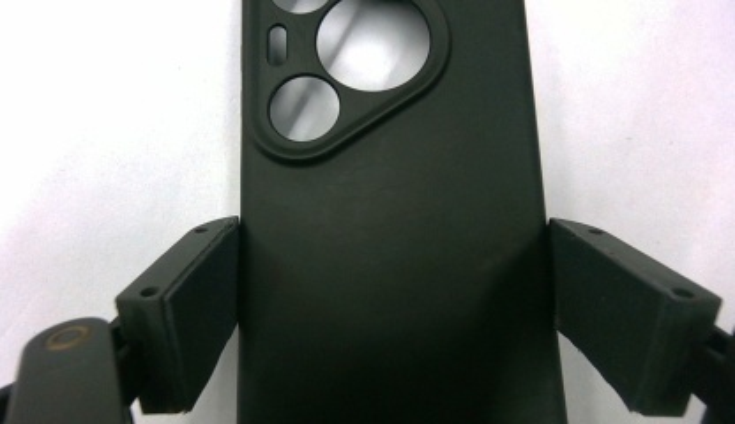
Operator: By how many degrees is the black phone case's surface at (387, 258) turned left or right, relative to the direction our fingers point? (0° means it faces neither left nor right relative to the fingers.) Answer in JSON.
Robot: {"direction": "left", "degrees": 1}
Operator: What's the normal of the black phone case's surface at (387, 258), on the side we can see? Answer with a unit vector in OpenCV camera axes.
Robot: x=0.00, y=-0.11, z=-0.99
